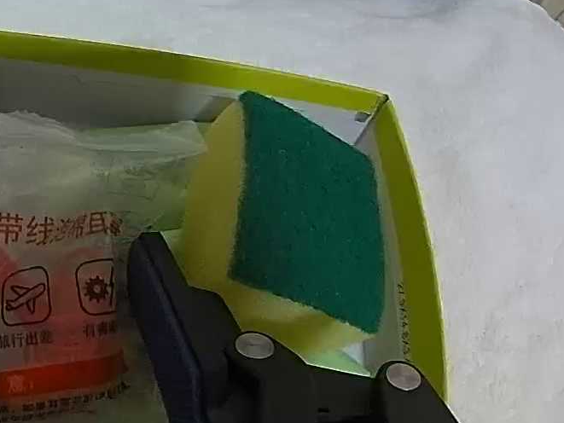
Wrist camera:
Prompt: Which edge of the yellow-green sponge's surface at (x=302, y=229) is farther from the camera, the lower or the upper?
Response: Upper

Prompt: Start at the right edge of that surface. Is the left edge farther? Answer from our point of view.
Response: No

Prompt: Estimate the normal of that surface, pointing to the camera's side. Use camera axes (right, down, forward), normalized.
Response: x=0.65, y=-0.37, z=-0.66

